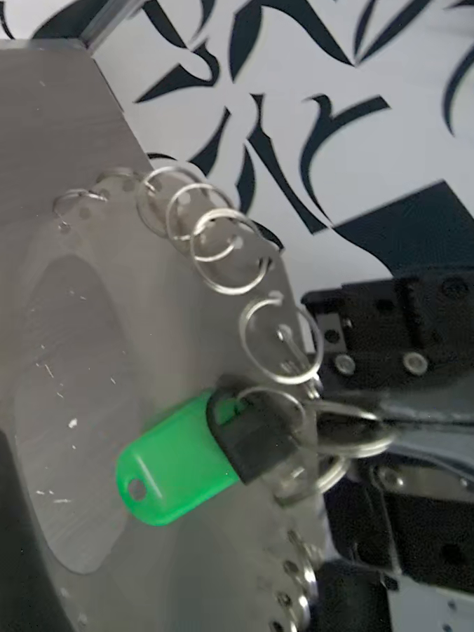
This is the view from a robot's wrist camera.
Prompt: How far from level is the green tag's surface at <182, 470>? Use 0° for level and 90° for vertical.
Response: 61 deg

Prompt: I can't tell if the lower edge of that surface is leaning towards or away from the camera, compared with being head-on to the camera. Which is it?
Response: Away

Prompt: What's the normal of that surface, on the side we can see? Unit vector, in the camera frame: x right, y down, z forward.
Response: (-0.03, 0.07, -1.00)

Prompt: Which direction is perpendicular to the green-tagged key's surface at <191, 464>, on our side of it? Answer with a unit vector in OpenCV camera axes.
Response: (-0.02, 0.08, -1.00)

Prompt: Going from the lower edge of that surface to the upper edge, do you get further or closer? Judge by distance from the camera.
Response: Closer

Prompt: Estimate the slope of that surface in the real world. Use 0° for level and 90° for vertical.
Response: 61 deg

